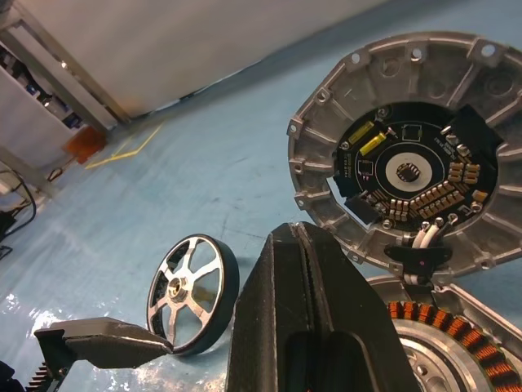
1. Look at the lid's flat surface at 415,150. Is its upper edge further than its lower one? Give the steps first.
Normal (right, down, forward): x=-0.48, y=0.49, z=-0.72
Result: nope
